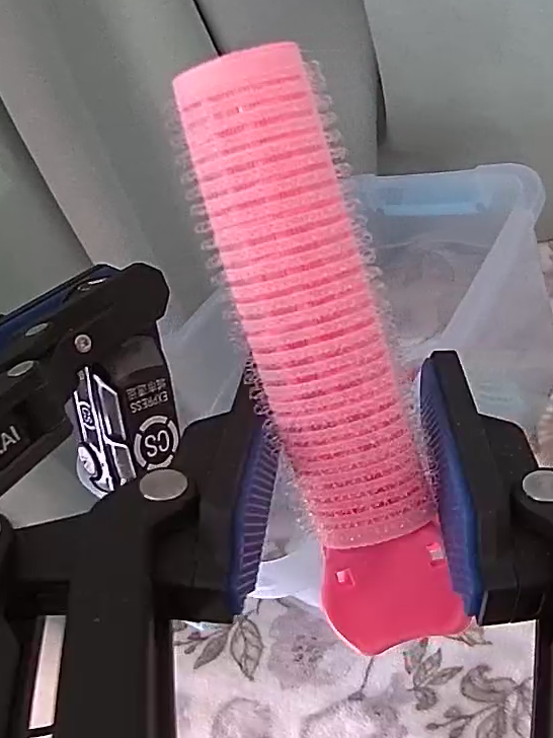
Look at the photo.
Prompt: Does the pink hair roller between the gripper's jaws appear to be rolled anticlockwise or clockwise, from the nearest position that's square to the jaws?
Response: anticlockwise

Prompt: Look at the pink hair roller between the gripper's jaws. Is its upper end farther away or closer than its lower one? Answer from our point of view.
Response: closer

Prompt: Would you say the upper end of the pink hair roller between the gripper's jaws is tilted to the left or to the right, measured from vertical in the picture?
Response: to the left

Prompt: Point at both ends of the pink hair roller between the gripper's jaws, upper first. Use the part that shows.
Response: (234, 53) and (414, 645)

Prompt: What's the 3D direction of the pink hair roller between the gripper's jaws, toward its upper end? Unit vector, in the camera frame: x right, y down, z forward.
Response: [-0.29, -0.92, -0.25]

